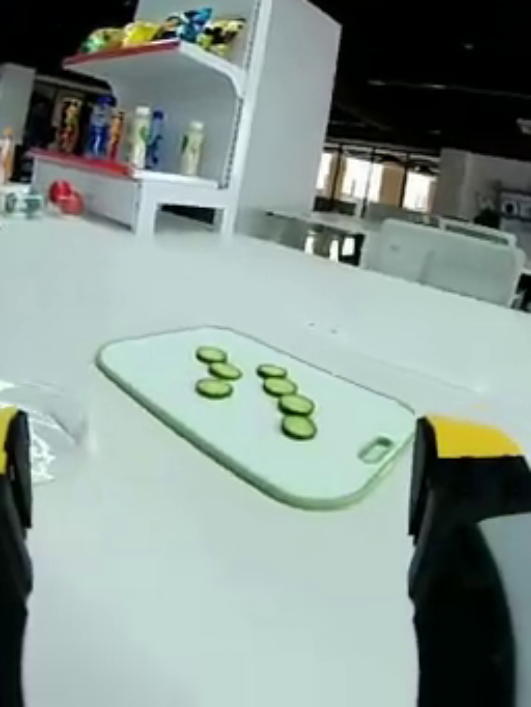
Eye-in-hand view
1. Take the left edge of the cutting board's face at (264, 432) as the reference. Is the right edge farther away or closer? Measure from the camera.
Farther away.
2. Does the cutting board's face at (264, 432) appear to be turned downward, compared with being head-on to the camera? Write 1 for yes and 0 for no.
0
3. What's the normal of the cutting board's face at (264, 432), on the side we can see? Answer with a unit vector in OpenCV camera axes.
[0.20, -0.90, -0.38]
